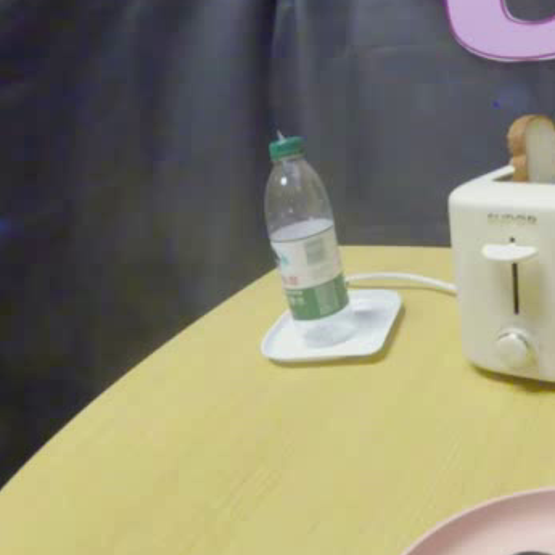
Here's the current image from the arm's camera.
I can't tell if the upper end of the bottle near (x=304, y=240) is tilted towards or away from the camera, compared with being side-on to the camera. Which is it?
towards
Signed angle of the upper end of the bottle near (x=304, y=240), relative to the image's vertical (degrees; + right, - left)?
-12
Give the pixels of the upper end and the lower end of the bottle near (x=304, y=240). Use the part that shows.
(x=286, y=136) and (x=331, y=344)
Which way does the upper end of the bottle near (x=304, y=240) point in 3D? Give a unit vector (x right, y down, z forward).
(-0.26, -0.94, -0.21)
